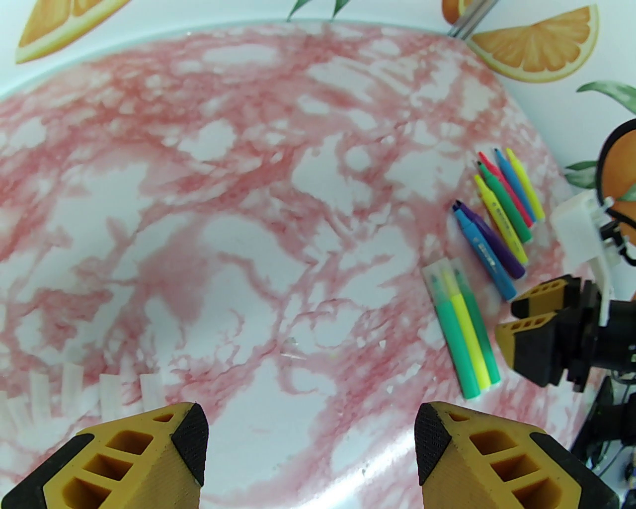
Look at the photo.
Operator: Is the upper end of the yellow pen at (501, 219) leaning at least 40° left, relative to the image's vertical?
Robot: No.
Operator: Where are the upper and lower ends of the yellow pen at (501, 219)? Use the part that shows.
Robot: (475, 175) and (524, 265)
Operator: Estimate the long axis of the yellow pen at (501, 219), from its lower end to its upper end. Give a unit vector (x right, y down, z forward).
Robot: [-0.45, -0.87, 0.20]
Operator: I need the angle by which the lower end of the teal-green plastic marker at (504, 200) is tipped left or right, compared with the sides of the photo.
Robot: Right by 32°.
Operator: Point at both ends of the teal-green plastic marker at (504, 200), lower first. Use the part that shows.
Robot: (528, 241) and (478, 161)
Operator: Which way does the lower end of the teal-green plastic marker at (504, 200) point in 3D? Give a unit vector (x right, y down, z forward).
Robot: [0.52, 0.84, -0.13]
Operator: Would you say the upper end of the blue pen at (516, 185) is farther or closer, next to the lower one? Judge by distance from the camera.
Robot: Farther.
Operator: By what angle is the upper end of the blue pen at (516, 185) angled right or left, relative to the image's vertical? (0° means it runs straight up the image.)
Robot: Left by 29°.
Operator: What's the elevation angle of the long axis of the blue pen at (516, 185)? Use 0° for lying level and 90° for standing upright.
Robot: 3°.
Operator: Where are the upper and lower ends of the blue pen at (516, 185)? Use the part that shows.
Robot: (494, 149) and (535, 222)
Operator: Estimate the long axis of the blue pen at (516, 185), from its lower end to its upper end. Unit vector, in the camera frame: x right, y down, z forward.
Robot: [-0.35, -0.90, 0.27]
